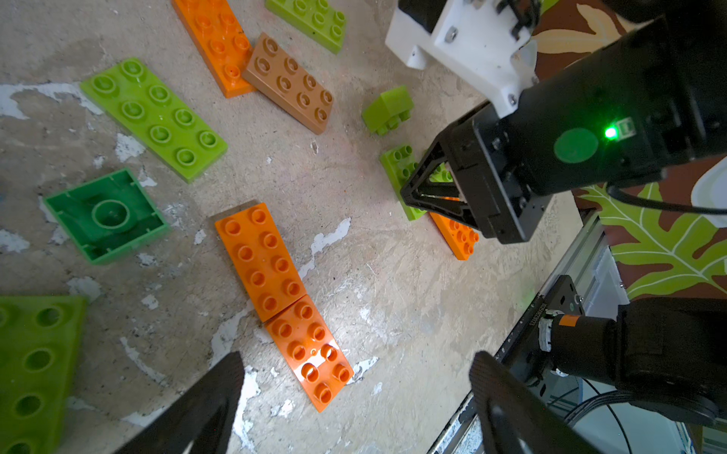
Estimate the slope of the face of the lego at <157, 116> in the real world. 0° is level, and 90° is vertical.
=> 0°
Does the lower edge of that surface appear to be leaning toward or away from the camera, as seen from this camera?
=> Toward
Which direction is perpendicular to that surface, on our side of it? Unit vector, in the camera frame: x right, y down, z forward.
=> (0.51, -0.15, -0.85)
